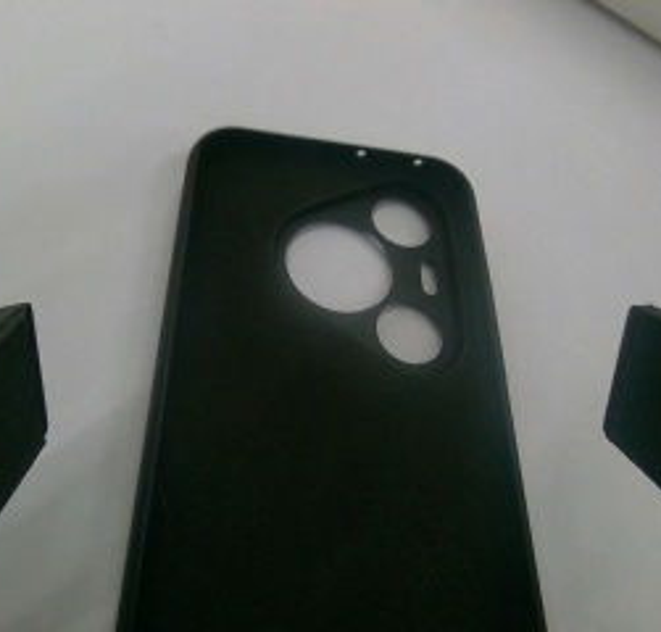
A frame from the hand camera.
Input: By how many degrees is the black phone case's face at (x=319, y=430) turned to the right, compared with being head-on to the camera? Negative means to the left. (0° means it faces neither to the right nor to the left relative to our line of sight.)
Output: 15
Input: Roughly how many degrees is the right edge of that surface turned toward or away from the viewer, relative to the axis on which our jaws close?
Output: 9 deg away
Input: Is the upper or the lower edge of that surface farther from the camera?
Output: Upper
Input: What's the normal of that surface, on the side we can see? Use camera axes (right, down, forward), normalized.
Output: [0.25, -0.49, -0.83]
